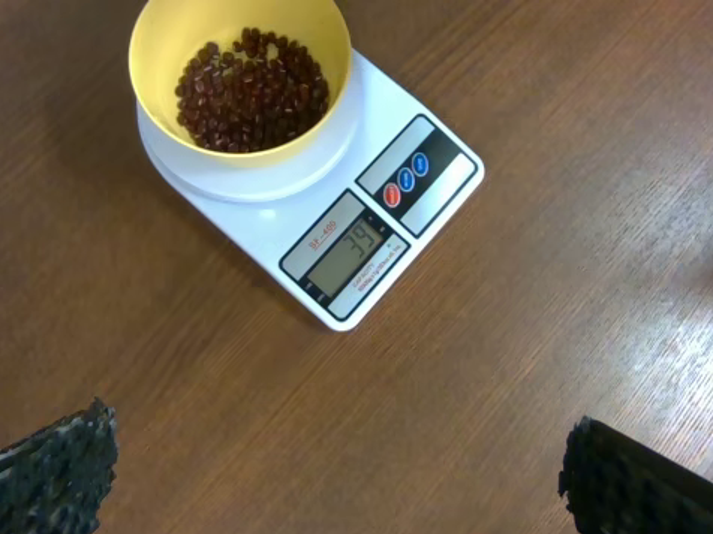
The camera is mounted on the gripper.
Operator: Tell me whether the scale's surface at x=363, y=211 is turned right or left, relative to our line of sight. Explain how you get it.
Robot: Normal (right, down, forward): (0.15, -0.13, -0.98)
Result: right
